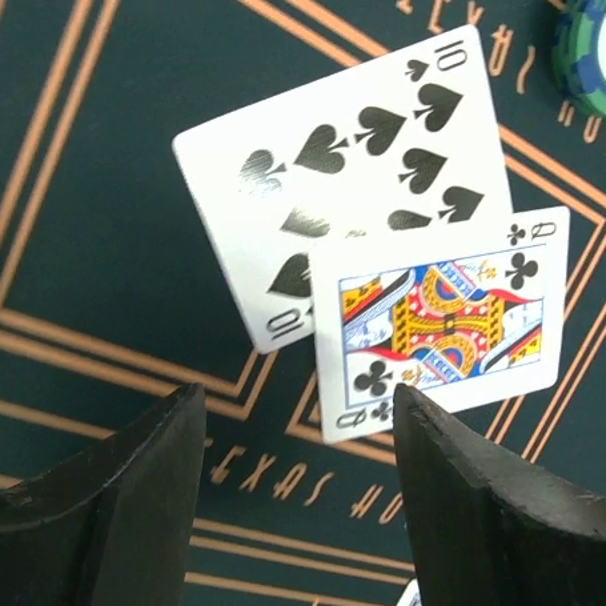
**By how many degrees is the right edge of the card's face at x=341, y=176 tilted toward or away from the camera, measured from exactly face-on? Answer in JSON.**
{"direction": "away", "degrees": 22}

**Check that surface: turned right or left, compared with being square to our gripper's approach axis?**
Right

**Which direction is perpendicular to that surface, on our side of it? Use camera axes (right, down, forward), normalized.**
x=0.31, y=0.27, z=-0.91

